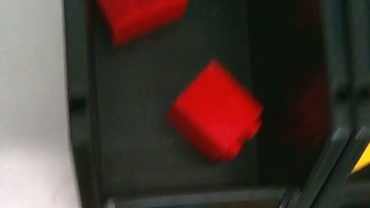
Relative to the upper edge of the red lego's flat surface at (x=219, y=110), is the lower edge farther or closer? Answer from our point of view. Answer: closer
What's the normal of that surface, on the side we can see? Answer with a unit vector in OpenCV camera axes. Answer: x=0.19, y=-0.30, z=-0.93
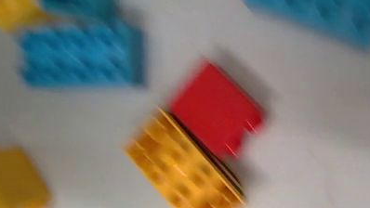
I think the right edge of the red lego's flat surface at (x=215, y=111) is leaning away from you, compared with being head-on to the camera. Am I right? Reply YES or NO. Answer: NO
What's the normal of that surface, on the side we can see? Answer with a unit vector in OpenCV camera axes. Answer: x=-0.40, y=-0.02, z=-0.91
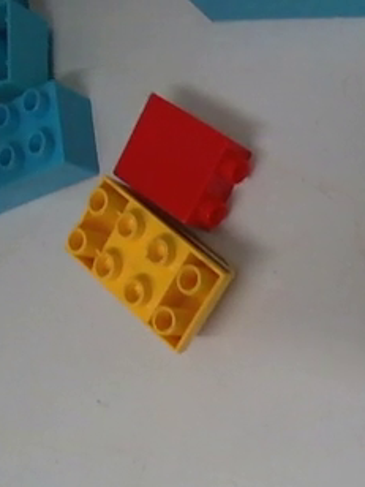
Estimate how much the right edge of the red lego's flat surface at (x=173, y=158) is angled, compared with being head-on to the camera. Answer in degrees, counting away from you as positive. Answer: -37
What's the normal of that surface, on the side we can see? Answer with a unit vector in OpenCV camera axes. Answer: x=-0.56, y=-0.17, z=-0.81
